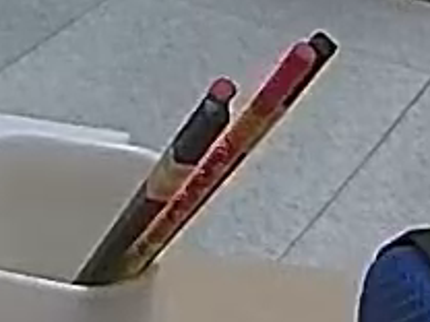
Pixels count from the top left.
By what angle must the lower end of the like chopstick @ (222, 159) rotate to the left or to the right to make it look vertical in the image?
turn it 40° to the right

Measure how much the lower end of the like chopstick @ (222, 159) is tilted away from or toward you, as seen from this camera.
43° away from me

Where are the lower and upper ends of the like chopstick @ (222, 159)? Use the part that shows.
(116, 283) and (325, 33)

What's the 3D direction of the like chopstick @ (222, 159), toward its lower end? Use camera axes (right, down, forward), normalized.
(-0.47, 0.57, 0.67)

